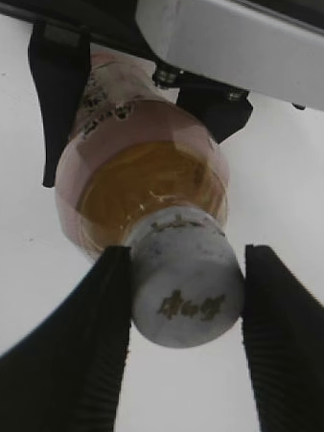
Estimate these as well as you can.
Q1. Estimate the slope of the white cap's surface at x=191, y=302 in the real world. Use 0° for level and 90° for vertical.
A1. 11 degrees

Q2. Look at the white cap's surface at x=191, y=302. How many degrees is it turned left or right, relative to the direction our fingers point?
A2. 6 degrees right

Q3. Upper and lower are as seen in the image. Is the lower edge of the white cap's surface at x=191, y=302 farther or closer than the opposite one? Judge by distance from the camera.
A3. farther

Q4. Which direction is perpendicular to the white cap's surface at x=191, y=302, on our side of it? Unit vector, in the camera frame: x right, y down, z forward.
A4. (0.07, 0.38, -0.92)

